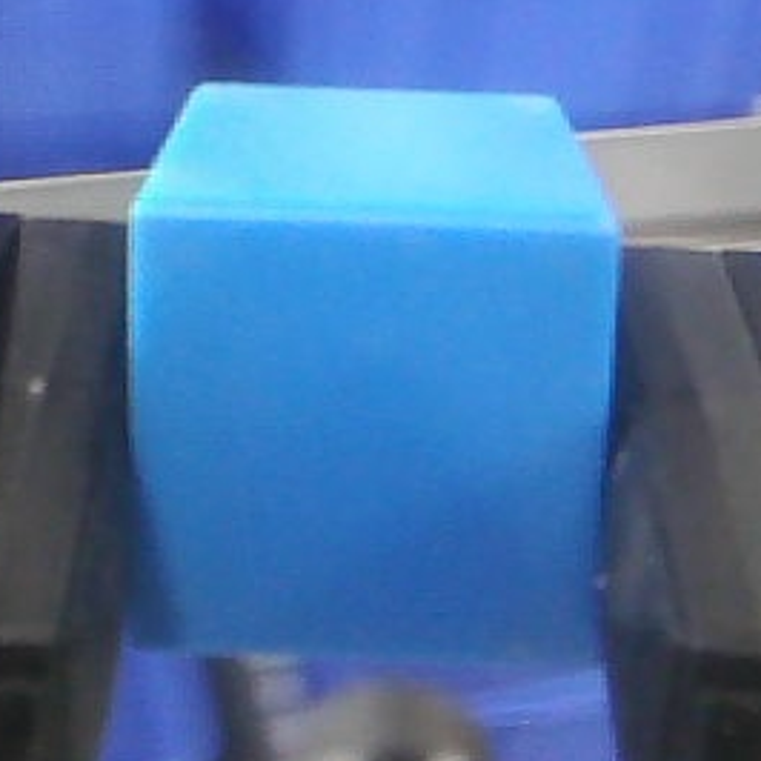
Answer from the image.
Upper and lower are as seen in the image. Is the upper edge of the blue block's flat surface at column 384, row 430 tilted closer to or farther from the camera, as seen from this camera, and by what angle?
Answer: 35° closer to the camera
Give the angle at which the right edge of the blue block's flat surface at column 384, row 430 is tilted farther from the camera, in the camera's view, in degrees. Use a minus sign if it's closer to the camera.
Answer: 1
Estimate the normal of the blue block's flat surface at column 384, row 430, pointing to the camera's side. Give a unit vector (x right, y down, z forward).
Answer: (0.01, 0.55, -0.84)
